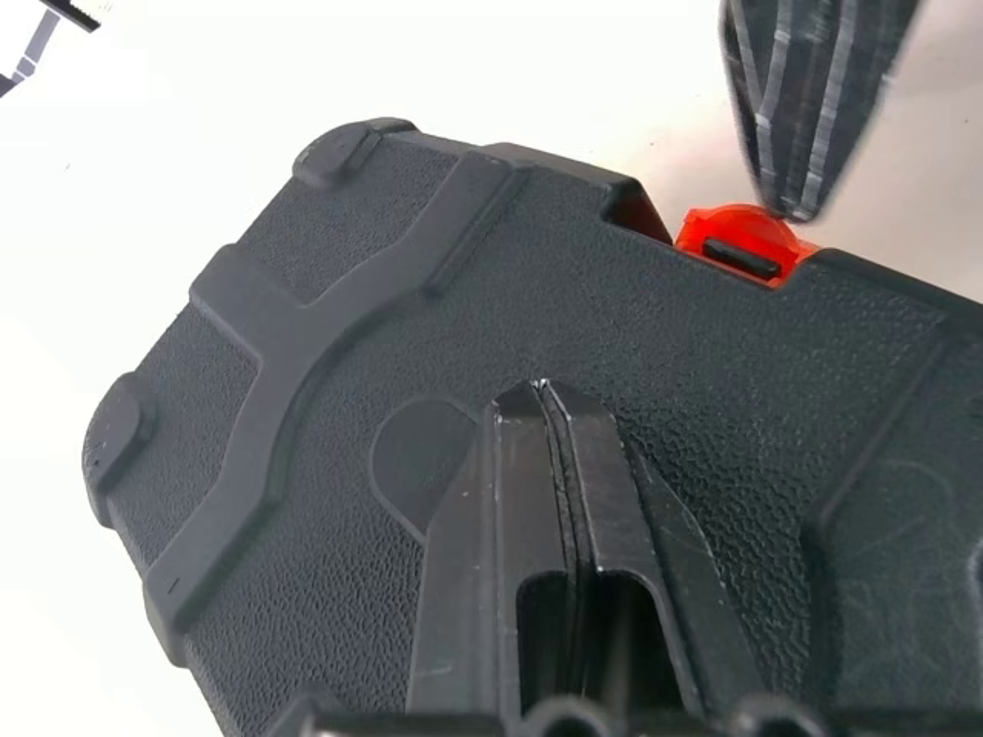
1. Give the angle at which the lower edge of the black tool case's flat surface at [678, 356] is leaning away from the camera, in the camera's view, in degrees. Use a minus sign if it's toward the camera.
-25
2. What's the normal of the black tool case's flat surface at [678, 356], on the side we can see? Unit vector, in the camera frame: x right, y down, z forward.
(-0.38, -0.40, -0.83)
